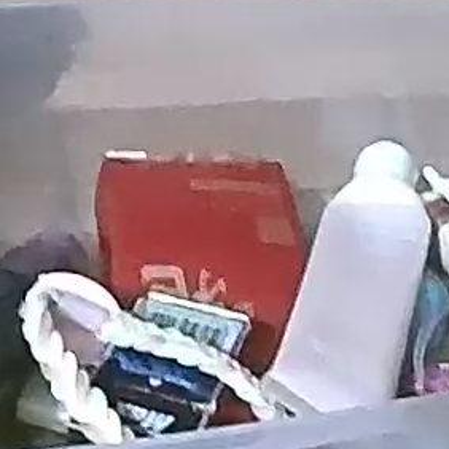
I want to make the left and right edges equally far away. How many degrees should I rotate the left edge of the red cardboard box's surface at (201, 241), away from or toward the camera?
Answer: turn it away from the camera by 6 degrees
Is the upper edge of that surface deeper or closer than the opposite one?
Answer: deeper
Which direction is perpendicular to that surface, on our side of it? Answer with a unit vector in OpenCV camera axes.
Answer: (0.09, -0.69, -0.72)
